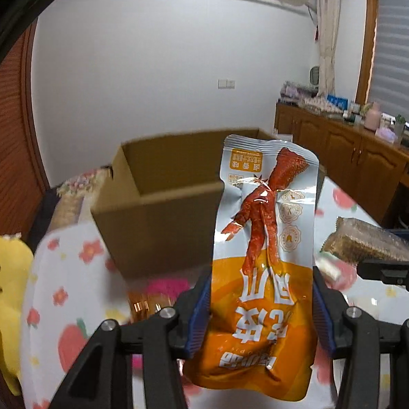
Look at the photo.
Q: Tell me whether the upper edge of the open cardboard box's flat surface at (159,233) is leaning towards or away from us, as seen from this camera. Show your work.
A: Normal (right, down, forward): [0.22, 0.58, -0.79]
Result: Towards.
